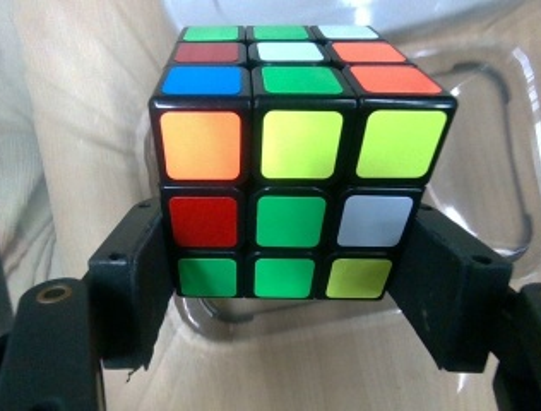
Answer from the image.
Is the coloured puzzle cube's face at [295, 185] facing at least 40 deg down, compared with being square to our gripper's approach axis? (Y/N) N
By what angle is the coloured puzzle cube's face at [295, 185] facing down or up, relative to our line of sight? down by 30 deg
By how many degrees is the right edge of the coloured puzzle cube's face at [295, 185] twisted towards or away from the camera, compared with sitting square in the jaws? towards by 1 deg
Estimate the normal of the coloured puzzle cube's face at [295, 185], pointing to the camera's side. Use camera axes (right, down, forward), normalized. [0.05, 0.54, -0.84]
